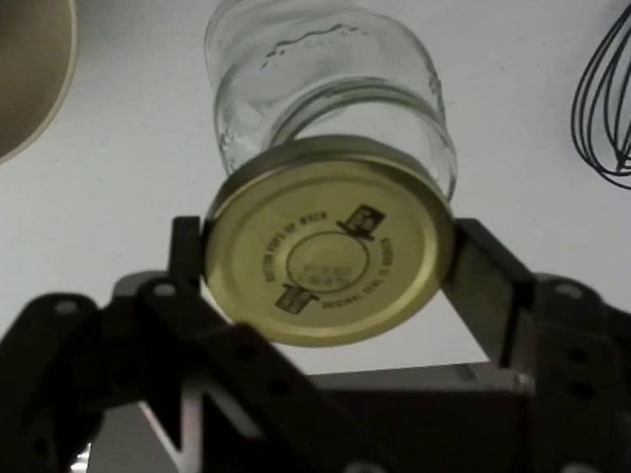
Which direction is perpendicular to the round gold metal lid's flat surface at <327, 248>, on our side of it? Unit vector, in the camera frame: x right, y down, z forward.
(0.16, 0.50, -0.85)
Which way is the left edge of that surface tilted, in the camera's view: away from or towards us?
towards us
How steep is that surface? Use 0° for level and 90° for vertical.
2 degrees
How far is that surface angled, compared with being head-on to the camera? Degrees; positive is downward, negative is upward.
32
